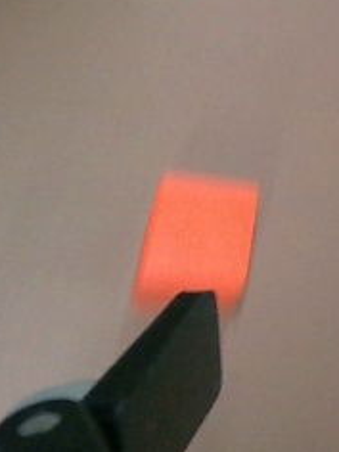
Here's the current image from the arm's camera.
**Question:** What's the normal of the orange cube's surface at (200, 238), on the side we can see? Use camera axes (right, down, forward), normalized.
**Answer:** [0.09, -0.34, -0.94]

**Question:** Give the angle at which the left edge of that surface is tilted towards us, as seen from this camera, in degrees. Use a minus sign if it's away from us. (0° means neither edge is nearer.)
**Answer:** 7

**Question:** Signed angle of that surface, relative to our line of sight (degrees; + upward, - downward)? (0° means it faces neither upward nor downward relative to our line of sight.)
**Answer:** 19

